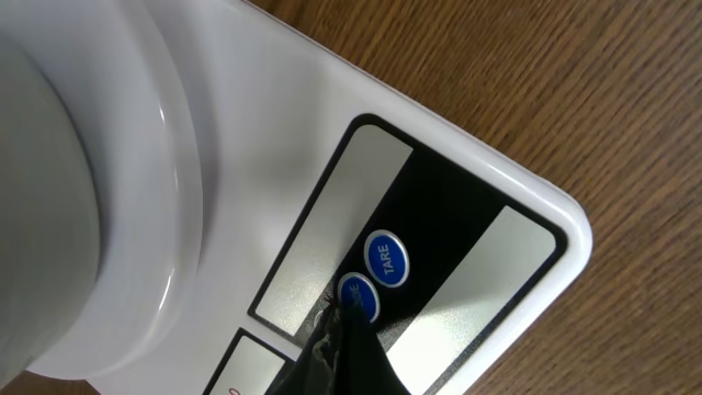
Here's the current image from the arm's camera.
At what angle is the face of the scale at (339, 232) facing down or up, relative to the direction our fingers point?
12° up
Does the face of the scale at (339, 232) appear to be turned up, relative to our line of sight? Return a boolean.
false
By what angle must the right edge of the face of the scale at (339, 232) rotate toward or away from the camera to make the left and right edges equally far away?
turn it 18° away from the camera
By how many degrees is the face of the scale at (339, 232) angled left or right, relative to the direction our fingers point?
15° left
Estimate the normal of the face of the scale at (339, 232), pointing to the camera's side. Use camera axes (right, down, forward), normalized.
(-0.26, 0.23, -0.94)
